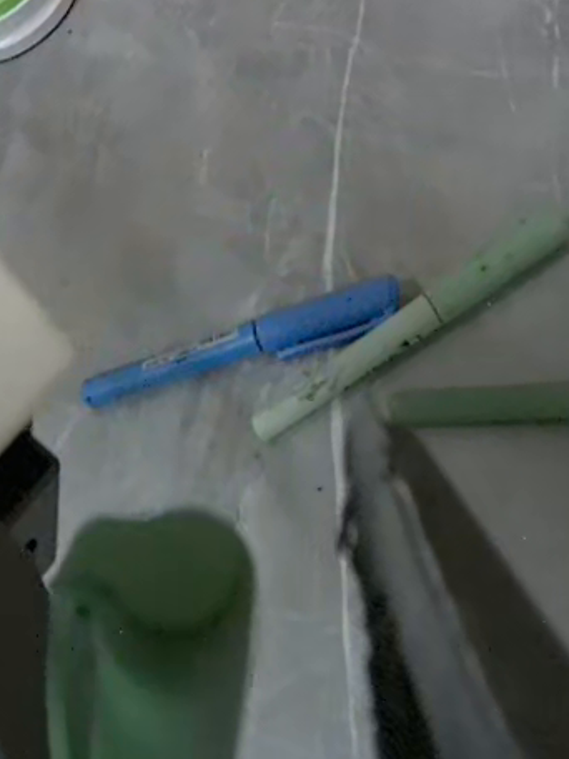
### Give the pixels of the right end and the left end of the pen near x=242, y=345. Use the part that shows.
x=403, y=296 and x=82, y=394

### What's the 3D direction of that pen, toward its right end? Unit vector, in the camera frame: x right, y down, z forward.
(0.93, -0.26, -0.27)

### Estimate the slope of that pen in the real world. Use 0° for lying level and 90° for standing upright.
2 degrees.

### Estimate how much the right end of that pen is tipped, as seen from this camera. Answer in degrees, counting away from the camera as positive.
-18

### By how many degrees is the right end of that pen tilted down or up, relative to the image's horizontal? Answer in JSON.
{"direction": "up", "degrees": 17}

